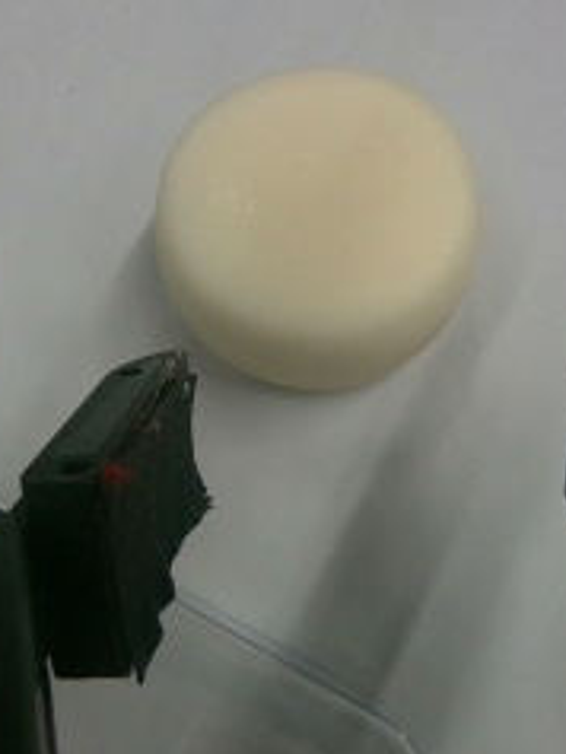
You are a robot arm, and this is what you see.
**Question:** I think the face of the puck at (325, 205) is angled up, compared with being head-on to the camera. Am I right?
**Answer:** Yep.

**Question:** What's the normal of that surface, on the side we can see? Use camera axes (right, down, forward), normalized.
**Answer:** x=-0.03, y=-0.28, z=-0.96

